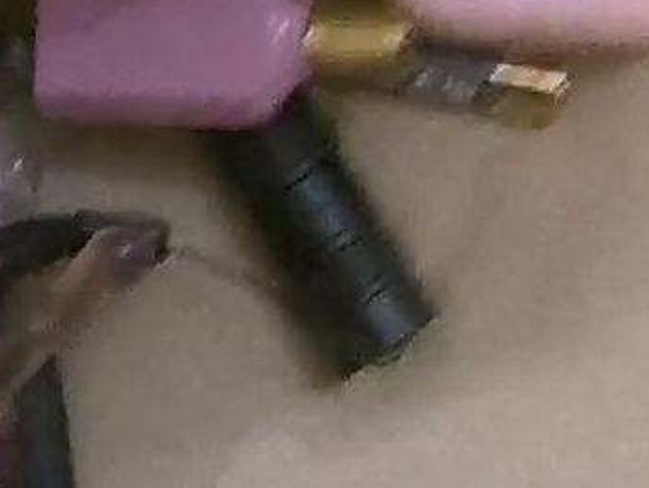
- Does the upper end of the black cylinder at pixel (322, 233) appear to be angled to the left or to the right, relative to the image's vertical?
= Left
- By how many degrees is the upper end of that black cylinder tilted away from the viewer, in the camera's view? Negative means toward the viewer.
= -2
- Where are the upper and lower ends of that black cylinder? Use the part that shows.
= (250, 109) and (389, 361)
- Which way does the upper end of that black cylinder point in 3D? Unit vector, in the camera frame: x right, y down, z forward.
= [-0.51, -0.86, -0.04]
